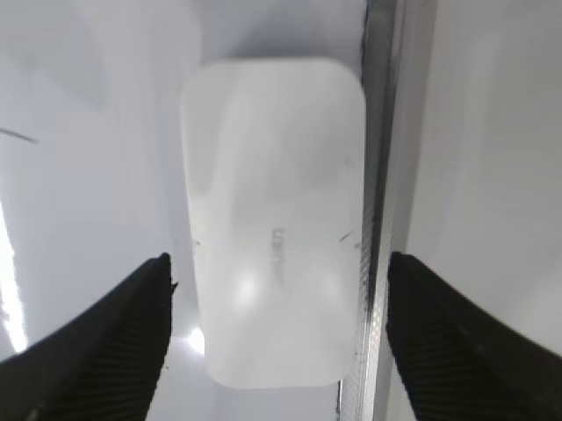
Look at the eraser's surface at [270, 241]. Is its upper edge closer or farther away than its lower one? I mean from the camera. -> closer
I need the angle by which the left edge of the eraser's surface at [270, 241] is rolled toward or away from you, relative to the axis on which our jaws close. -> 1 degree away
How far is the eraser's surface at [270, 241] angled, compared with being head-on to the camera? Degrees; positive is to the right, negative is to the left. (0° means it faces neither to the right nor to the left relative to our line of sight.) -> -1
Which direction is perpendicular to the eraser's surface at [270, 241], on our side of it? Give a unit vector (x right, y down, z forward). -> x=0.01, y=0.39, z=-0.92
